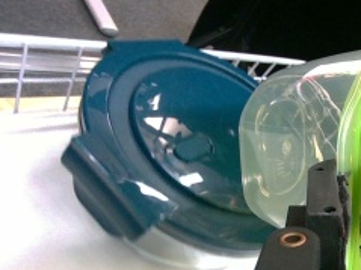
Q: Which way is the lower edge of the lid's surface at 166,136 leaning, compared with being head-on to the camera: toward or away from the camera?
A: toward the camera
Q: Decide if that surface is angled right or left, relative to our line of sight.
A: right
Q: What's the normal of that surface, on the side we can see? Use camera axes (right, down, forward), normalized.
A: [0.43, -0.62, -0.66]
